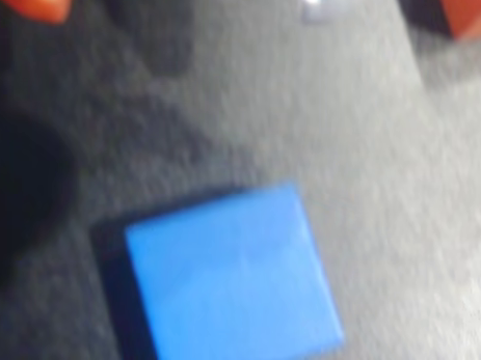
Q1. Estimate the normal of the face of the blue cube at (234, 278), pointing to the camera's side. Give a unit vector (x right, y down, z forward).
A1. [0.00, -0.11, -0.99]

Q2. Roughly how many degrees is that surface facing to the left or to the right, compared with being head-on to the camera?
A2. 0 degrees

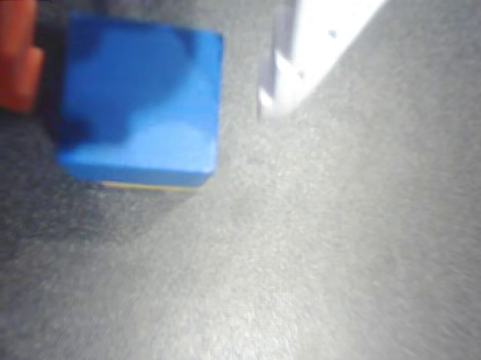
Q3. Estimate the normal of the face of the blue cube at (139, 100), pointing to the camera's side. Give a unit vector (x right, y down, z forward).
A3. [0.16, -0.06, -0.99]

